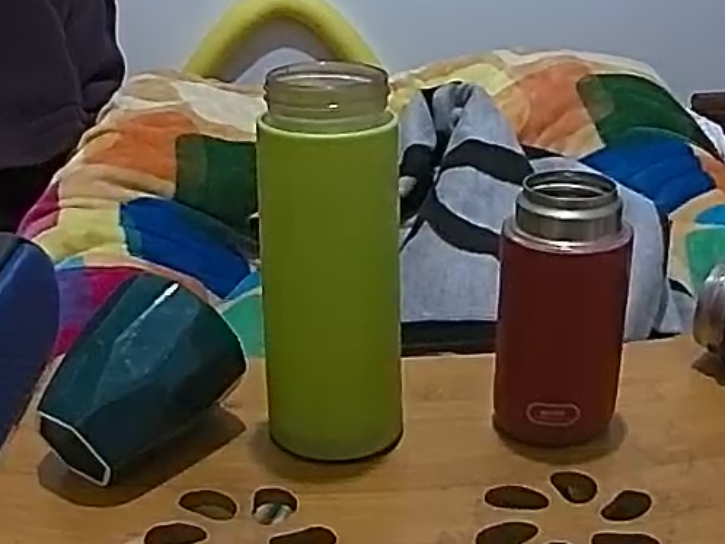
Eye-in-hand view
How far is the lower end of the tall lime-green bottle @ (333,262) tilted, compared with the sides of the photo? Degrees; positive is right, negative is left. 3
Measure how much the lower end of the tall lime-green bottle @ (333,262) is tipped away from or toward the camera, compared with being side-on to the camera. Away by 24°
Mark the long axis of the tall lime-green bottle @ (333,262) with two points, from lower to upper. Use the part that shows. (344,463) and (325,60)
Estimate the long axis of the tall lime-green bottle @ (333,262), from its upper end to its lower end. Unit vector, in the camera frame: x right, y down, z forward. [0.03, 0.92, 0.40]
